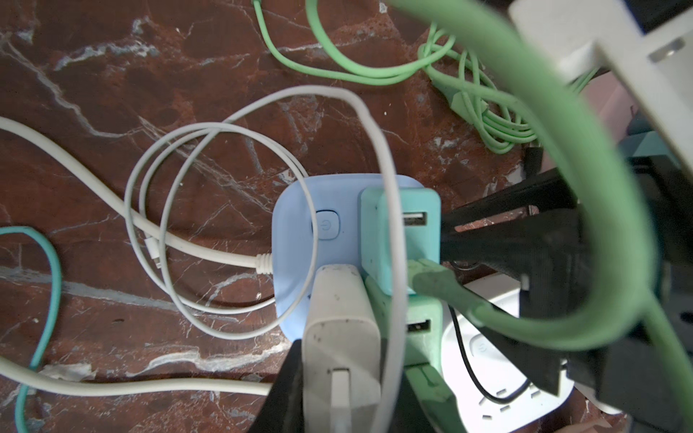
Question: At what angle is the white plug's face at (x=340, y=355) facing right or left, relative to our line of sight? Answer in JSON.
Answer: {"direction": "right", "degrees": 2}

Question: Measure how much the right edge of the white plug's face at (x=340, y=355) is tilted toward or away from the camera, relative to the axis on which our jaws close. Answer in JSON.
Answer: {"direction": "away", "degrees": 2}

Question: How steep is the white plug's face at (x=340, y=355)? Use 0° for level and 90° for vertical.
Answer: 7°

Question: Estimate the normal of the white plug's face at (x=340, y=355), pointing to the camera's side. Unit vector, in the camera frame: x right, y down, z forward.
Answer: (0.06, 0.05, -1.00)

